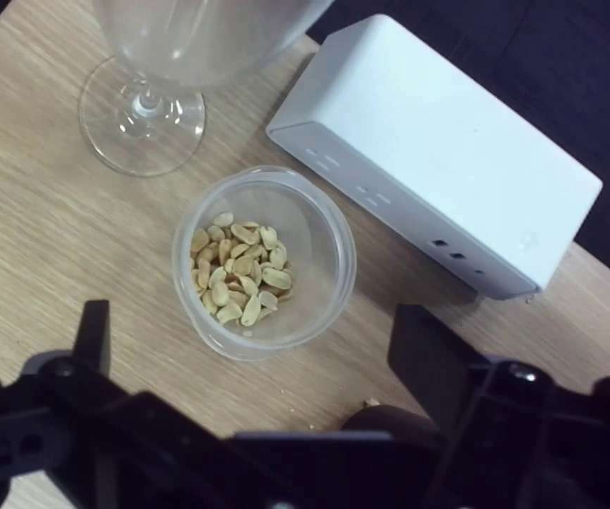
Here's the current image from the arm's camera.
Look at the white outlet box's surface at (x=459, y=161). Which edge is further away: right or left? The right edge
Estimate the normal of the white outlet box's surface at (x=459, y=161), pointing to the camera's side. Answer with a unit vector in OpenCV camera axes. [0.42, -0.05, -0.91]
